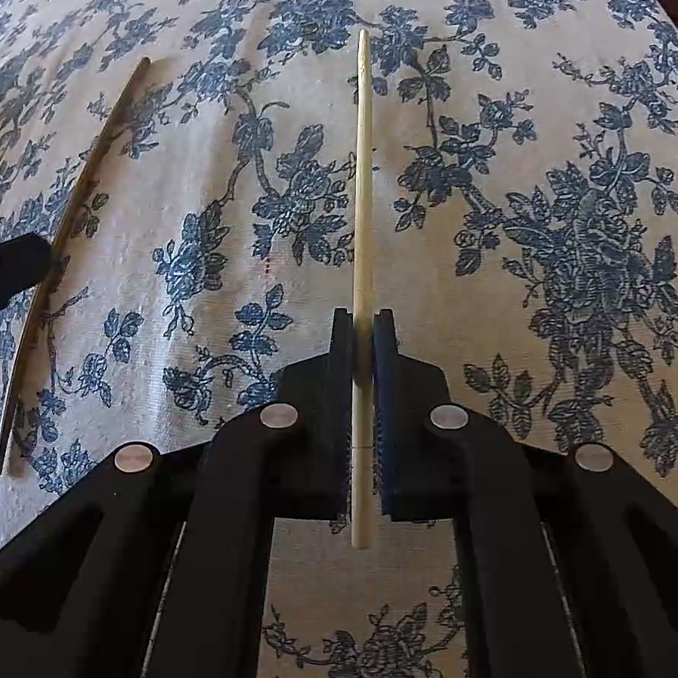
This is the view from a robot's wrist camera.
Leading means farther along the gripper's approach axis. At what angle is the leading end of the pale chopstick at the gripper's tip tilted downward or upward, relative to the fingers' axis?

up by 42 deg

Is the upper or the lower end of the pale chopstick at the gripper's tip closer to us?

lower

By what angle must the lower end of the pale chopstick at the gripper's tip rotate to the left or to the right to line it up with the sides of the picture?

0 deg

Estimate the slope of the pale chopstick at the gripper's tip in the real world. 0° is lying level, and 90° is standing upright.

2 deg

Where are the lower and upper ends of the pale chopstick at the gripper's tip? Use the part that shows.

(363, 548) and (364, 30)

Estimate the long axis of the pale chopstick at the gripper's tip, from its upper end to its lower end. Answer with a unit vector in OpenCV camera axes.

(-0.02, 0.95, -0.31)

